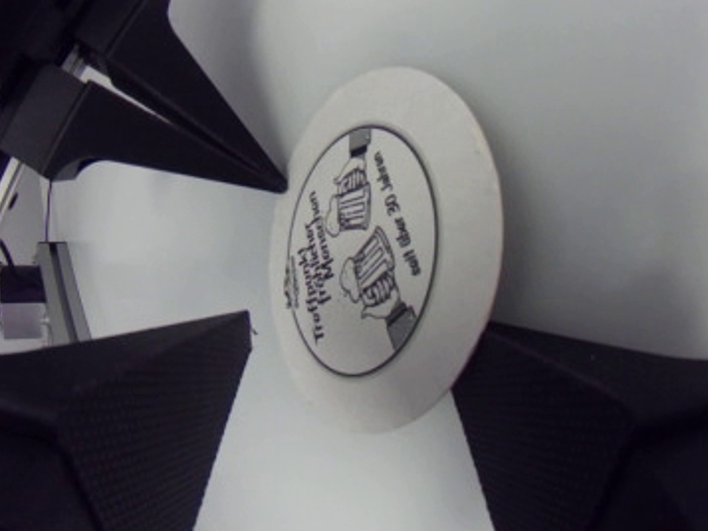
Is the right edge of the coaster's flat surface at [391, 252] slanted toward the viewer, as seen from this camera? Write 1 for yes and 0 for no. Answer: 1
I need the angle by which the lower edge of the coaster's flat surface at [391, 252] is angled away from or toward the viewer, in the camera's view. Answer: Toward by 6°
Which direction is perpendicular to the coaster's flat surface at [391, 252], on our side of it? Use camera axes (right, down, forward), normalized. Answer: x=-0.77, y=-0.06, z=-0.64
